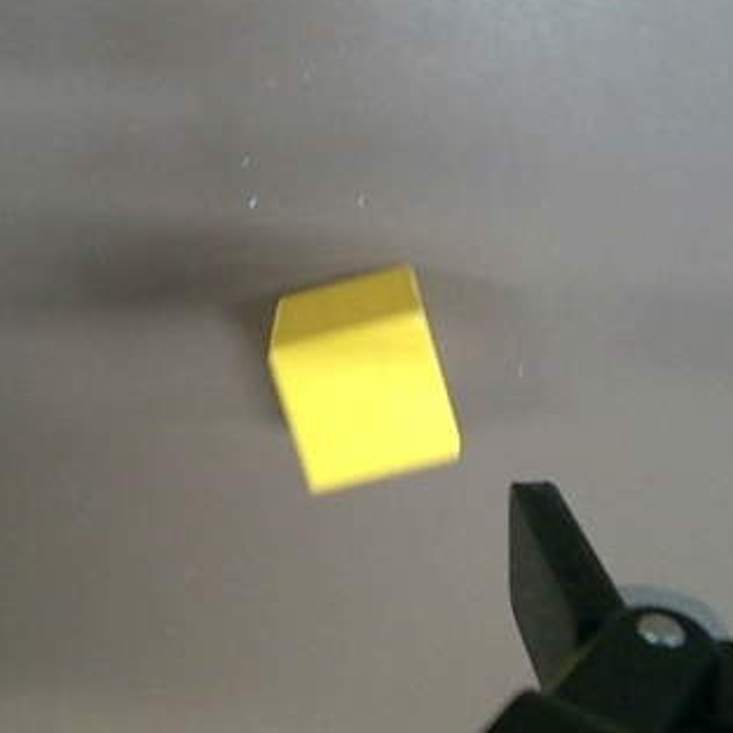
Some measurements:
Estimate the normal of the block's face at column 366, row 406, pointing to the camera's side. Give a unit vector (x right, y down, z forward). (0.04, 0.32, -0.95)
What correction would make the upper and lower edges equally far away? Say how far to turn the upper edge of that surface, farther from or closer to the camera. Turn it 21 degrees farther from the camera
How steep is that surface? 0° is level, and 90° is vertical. 4 degrees
